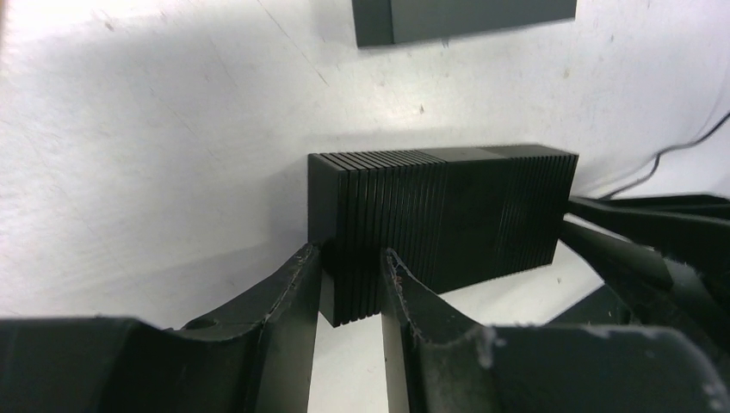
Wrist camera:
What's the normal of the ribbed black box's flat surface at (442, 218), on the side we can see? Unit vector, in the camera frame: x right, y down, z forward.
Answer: x=0.49, y=0.29, z=-0.82
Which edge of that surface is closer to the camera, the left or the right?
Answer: Left.
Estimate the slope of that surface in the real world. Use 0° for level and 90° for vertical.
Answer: 1 deg.
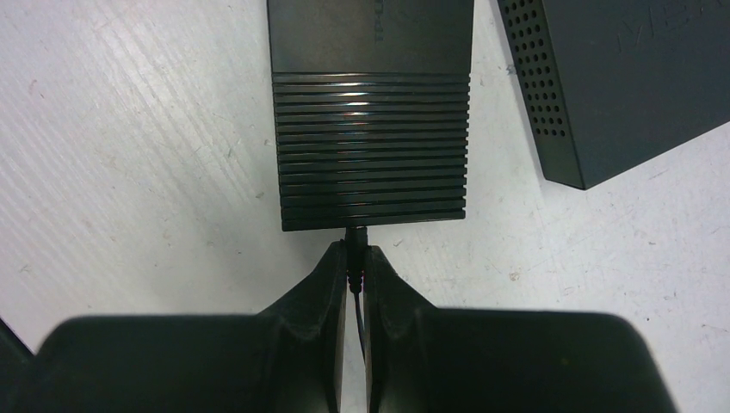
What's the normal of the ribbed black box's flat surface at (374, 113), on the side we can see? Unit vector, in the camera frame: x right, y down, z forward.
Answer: x=0.17, y=0.22, z=-0.96
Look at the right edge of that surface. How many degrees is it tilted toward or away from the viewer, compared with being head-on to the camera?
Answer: 11 deg away.
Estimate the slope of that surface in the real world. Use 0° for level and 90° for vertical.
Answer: 2 deg.
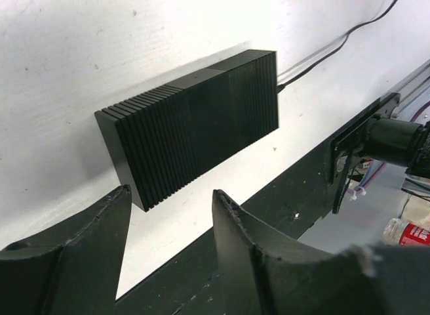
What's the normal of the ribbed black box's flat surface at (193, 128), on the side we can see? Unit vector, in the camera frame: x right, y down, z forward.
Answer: x=0.68, y=0.28, z=-0.67
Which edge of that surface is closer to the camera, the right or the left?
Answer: Left.
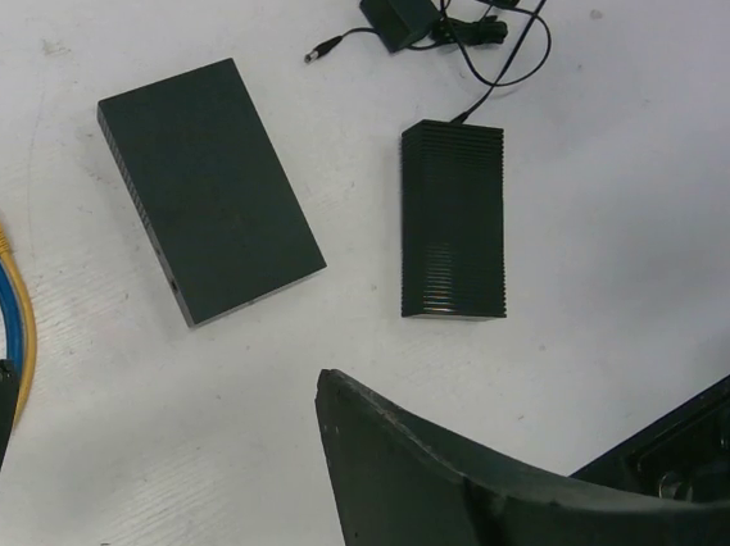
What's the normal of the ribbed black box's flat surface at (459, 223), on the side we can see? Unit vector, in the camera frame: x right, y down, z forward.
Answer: x=0.45, y=-0.14, z=-0.88
